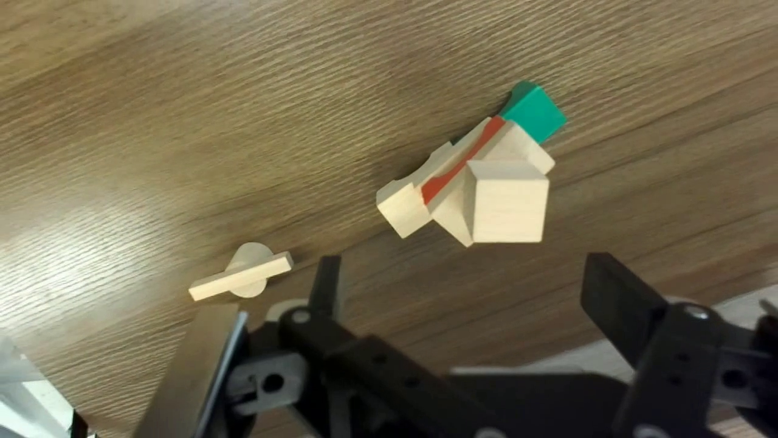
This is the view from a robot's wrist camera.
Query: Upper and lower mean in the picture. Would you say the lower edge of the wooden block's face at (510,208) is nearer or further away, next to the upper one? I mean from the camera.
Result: Further away
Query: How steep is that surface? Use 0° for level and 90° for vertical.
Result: 10°
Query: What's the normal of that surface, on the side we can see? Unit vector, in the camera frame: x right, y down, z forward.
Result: x=-0.12, y=0.29, z=-0.95
